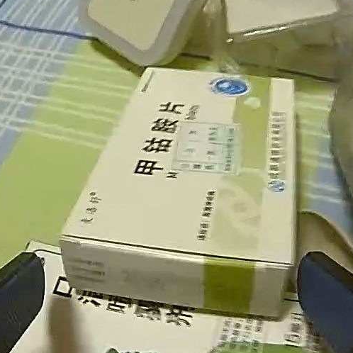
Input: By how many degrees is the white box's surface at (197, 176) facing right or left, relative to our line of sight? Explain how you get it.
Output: Normal (right, down, forward): x=-0.04, y=-0.77, z=-0.63
Result: 2° left
